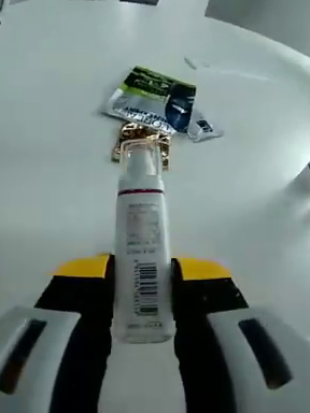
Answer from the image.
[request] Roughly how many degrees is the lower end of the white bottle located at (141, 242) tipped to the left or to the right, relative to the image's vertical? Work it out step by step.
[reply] Ends: lower (142, 342); upper (139, 139)
Result: 1° right
